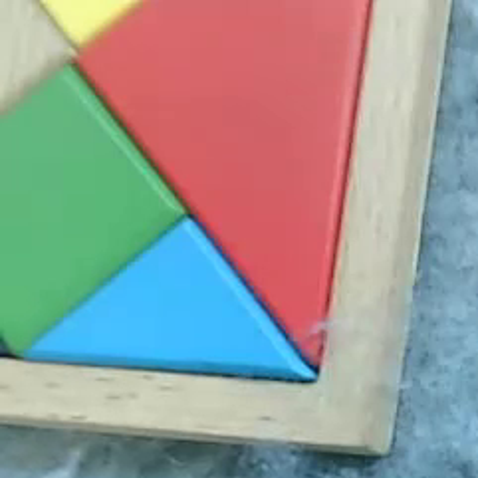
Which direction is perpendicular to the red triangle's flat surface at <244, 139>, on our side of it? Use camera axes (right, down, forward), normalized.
(-0.44, -0.36, -0.82)

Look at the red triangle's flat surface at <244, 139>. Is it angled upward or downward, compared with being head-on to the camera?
Upward

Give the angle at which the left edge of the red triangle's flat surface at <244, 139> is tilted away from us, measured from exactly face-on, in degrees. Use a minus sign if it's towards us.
28

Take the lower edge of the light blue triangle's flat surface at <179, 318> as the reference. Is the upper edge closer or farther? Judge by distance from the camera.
Farther

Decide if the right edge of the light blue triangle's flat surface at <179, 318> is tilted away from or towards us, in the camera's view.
Towards us

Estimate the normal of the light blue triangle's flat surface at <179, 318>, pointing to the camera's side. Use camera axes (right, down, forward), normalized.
(-0.46, -0.33, -0.82)

